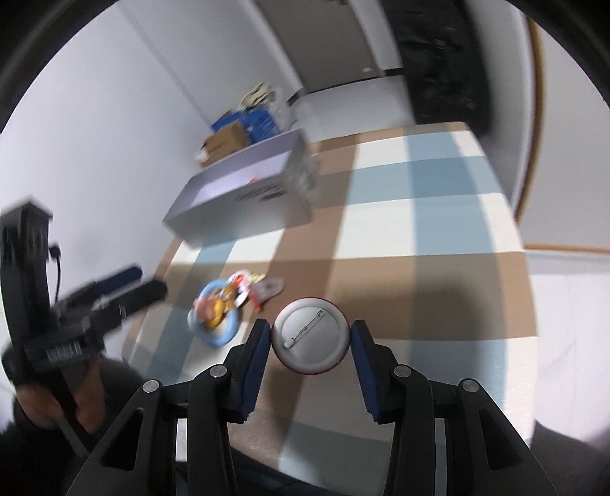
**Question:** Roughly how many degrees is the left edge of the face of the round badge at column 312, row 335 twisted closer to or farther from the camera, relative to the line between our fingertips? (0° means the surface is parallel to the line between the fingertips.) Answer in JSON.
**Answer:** {"direction": "farther", "degrees": 6}

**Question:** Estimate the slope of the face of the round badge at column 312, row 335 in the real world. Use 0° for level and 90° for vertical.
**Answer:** 21 deg

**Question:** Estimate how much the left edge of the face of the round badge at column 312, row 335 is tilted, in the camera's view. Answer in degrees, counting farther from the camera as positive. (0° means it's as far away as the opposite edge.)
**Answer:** 6

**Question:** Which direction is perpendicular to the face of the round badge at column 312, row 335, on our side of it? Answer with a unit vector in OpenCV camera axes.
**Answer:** [-0.13, -0.47, -0.87]

